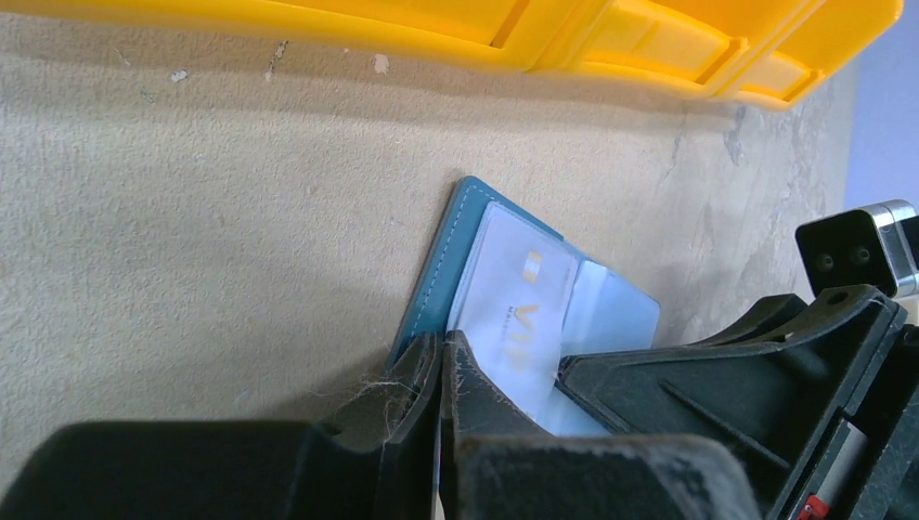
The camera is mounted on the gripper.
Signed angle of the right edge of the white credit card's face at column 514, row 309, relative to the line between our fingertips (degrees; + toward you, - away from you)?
-38
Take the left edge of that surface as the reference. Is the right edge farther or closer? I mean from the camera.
Farther
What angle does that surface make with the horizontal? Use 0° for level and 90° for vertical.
3 deg
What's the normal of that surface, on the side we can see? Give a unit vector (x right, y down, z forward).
[0.61, 0.07, -0.79]
